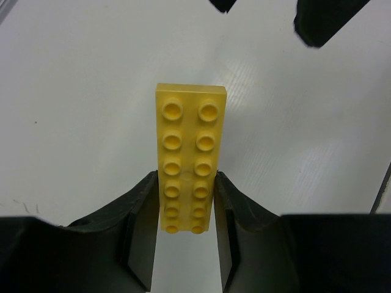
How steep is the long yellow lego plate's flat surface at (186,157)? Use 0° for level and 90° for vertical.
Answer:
40 deg
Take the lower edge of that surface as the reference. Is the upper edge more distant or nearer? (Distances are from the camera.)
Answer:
nearer
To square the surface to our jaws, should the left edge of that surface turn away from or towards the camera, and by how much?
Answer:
turn it away from the camera by 1 deg
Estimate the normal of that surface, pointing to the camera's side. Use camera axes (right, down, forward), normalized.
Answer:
(0.02, 0.52, -0.85)
